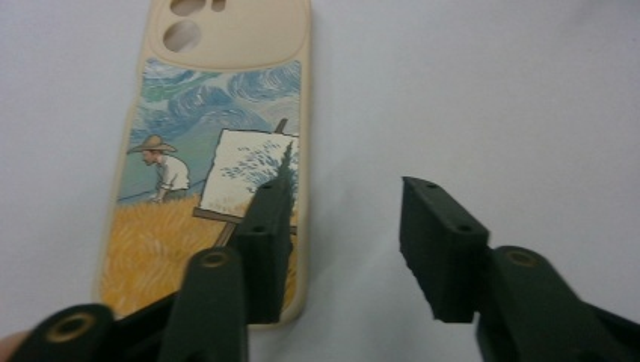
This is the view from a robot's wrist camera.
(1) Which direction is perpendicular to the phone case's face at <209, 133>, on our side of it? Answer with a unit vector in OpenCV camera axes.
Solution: (0.03, -0.36, -0.93)
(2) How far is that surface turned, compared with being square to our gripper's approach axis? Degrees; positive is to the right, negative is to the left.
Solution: 2
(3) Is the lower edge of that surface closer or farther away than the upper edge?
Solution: closer
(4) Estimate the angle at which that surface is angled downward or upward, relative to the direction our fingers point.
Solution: upward by 39 deg
